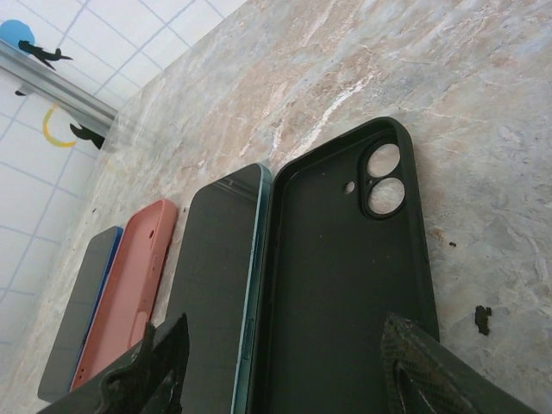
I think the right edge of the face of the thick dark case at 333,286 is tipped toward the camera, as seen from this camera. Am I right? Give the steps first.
Normal (right, down, forward): x=-0.66, y=-0.40, z=-0.63
Result: Yes.
